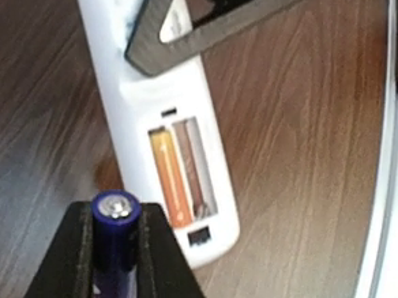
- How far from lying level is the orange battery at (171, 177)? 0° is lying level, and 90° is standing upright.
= 31°
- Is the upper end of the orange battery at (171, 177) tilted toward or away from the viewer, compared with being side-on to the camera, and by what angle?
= toward by 17°
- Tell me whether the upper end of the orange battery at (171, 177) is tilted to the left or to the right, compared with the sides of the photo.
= left
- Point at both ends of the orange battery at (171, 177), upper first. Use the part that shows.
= (159, 128) and (183, 226)
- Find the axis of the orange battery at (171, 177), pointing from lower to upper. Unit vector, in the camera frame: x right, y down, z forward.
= [-0.23, -0.94, -0.24]
